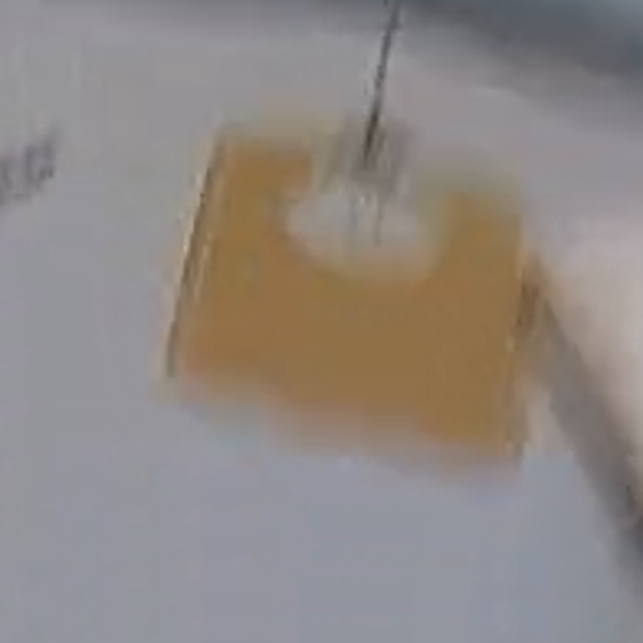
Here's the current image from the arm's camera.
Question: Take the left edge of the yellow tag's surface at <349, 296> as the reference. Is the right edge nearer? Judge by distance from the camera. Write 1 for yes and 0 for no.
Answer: 0

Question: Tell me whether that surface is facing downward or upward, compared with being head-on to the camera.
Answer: Up.

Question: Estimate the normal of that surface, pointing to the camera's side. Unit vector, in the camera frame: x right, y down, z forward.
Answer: [0.25, -0.86, -0.45]

